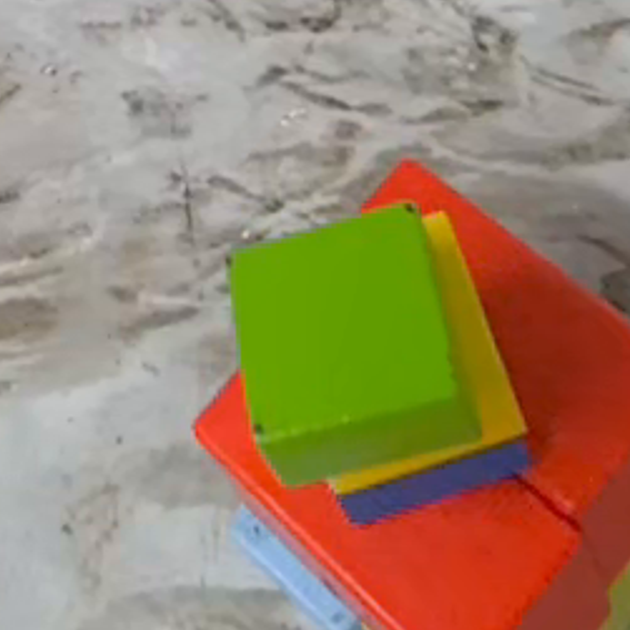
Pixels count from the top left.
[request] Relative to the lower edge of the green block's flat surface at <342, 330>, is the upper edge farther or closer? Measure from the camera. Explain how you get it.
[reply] Normal (right, down, forward): [-0.27, -0.45, -0.85]
Result: Farther
